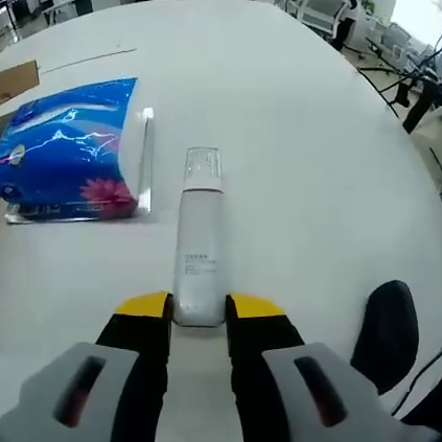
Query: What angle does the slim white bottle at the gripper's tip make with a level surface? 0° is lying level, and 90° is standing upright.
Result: 6°.
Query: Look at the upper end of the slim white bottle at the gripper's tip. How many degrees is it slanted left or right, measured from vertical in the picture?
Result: 3° right.
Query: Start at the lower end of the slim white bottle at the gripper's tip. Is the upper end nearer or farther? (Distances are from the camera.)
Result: Farther.
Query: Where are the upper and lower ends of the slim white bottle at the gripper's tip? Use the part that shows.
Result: x=204, y=147 and x=196, y=326
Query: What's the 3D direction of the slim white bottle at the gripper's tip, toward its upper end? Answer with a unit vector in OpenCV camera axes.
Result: (-0.01, -0.87, 0.49)
